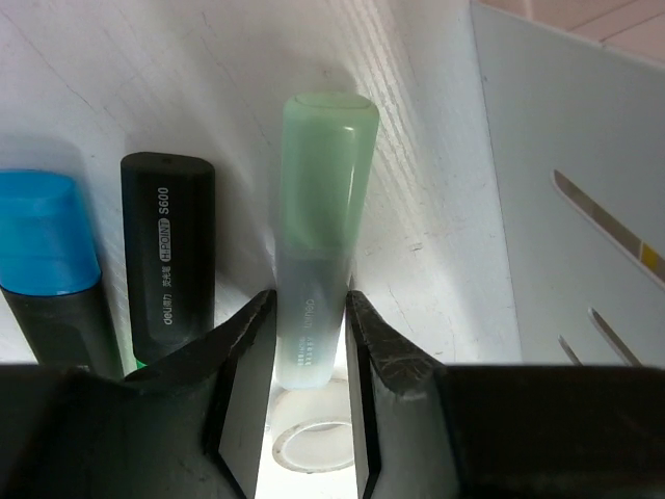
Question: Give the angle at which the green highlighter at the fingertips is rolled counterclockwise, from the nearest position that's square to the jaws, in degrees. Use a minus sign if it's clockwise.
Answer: -5

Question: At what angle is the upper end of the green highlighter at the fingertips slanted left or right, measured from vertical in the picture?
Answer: 4 degrees right

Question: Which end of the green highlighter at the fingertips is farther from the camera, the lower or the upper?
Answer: The lower end

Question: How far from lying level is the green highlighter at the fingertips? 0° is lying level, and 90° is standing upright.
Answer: 2 degrees

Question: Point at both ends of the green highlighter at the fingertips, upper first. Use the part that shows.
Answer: (329, 90) and (305, 390)

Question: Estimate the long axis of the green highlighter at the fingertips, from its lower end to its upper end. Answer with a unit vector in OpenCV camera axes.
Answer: [0.09, -0.78, -0.62]

